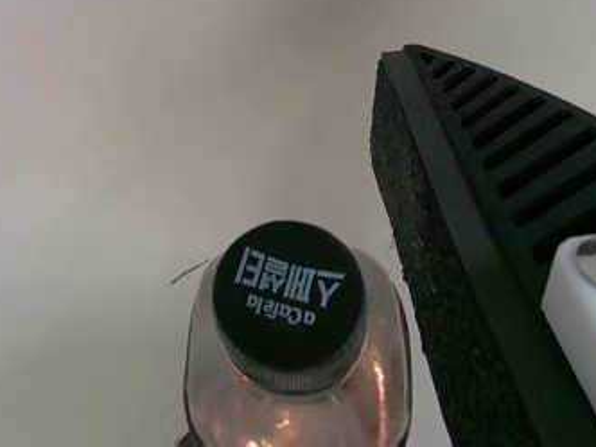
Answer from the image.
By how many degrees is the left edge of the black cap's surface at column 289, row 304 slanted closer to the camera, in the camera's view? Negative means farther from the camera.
-4
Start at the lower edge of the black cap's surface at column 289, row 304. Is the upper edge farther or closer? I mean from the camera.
Farther
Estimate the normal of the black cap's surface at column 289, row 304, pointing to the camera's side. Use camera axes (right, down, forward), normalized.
(-0.06, -0.40, -0.92)
